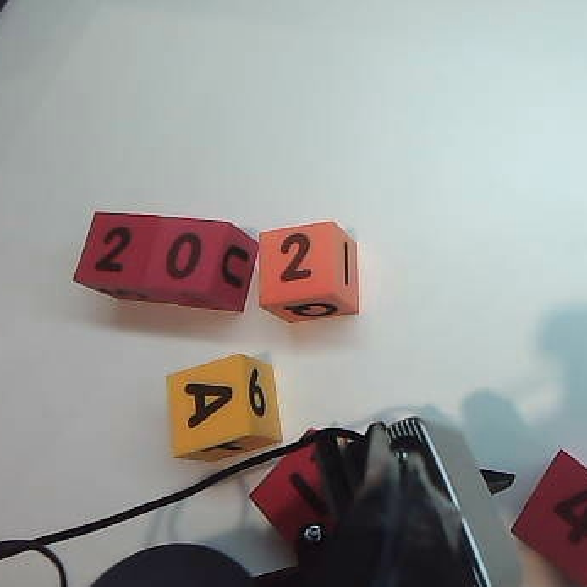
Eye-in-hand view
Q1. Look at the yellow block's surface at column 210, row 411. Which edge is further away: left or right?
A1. the left edge

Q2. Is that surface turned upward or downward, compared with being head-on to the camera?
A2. upward

